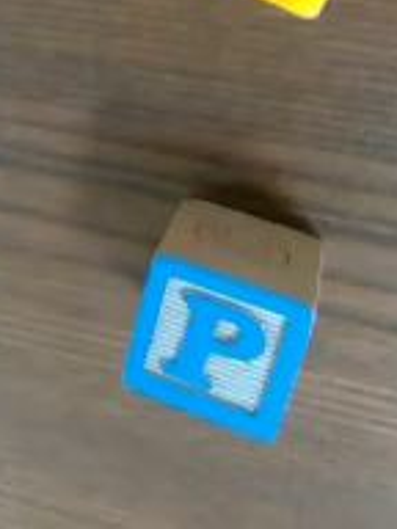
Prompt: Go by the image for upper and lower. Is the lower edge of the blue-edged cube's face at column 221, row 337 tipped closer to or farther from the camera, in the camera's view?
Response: Farther.

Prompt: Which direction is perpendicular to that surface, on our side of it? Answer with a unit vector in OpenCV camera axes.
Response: (-0.15, 0.39, -0.91)

